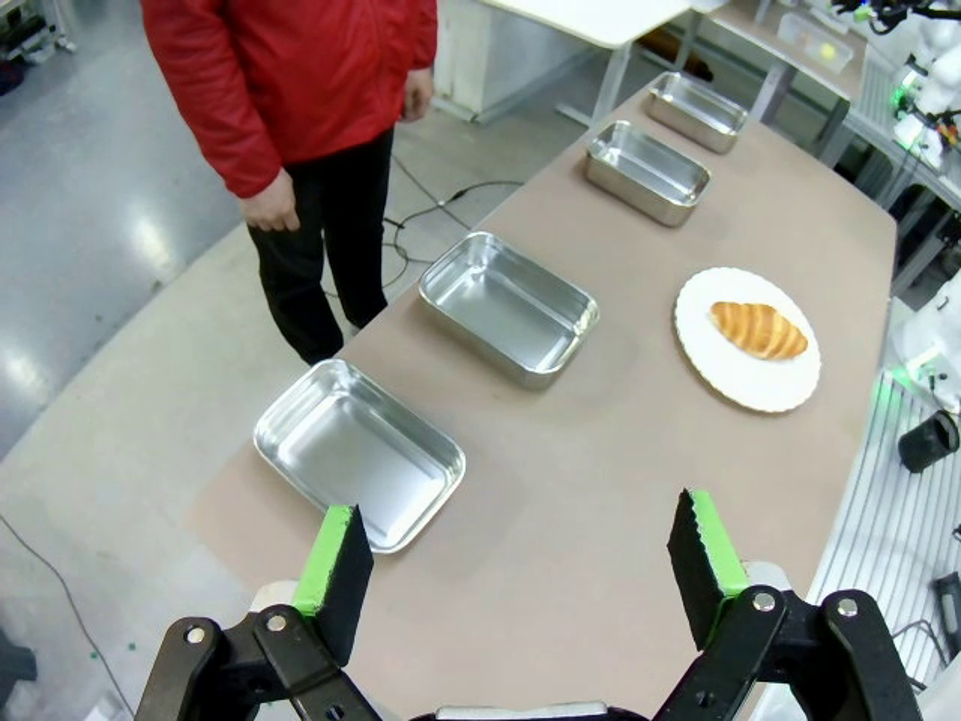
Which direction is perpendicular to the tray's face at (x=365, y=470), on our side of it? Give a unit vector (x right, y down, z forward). [0.09, -0.48, -0.87]
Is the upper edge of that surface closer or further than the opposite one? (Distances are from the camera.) further
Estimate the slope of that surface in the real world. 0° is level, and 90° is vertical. 2°
